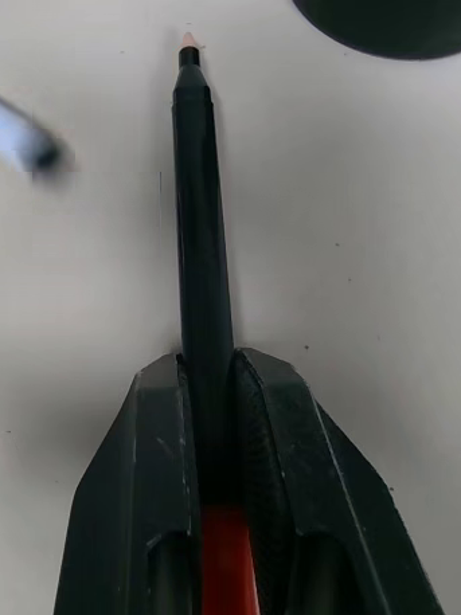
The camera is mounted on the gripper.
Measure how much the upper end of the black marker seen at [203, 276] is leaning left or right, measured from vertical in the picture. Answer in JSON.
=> {"direction": "left", "degrees": 3}
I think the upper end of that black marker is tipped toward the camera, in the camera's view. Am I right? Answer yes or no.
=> No
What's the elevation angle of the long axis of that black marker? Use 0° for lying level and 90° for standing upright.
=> 1 degree
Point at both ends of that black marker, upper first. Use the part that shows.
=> [188, 34] and [216, 502]
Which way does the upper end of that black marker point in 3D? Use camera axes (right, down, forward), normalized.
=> (-0.07, -0.95, 0.30)
